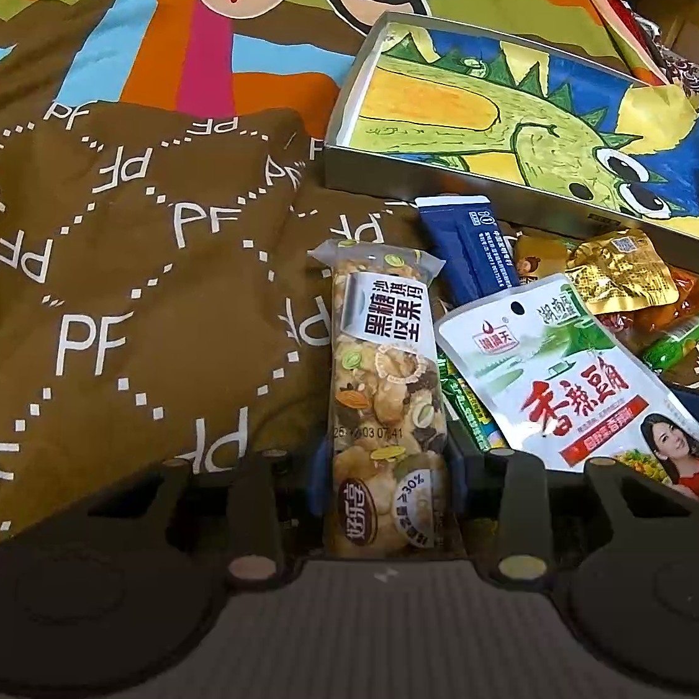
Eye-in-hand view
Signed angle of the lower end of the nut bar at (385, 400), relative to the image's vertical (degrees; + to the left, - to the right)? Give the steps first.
Ends: lower (389, 559); upper (381, 240)
Result: -2

